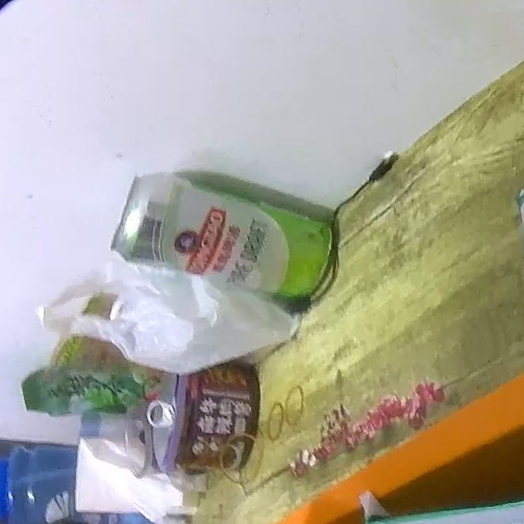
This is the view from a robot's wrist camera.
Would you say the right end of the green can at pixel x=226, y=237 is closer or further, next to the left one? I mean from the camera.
Further.
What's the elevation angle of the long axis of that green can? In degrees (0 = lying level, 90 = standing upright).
89°.
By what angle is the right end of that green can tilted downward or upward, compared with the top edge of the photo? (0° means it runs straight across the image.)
Down by 16°.
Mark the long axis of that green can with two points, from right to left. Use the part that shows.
x=331, y=269 and x=122, y=211
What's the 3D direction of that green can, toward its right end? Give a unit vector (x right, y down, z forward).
[0.92, 0.30, 0.27]
